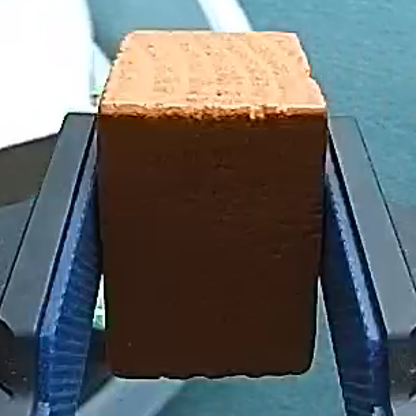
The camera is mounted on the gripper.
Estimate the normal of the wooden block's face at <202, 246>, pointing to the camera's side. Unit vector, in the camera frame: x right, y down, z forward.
(0.01, 0.49, -0.87)

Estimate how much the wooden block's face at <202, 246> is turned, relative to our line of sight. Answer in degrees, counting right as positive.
0

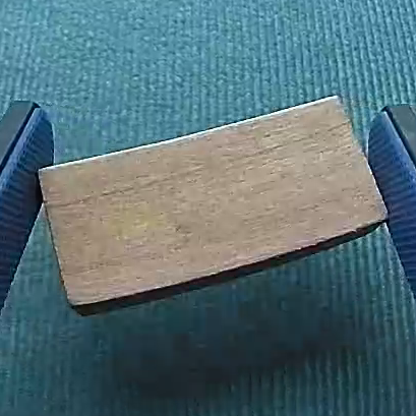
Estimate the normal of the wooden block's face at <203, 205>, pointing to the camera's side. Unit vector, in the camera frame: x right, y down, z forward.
(-0.03, -0.26, -0.97)

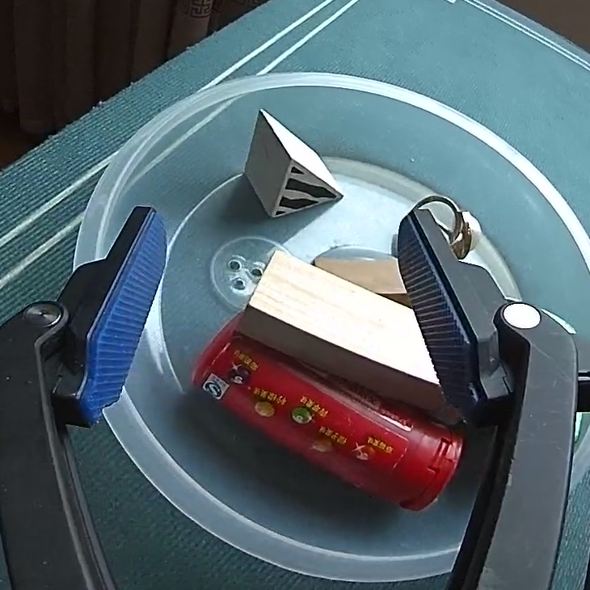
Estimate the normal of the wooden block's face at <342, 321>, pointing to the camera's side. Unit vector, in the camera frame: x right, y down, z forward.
(0.33, -0.63, -0.70)

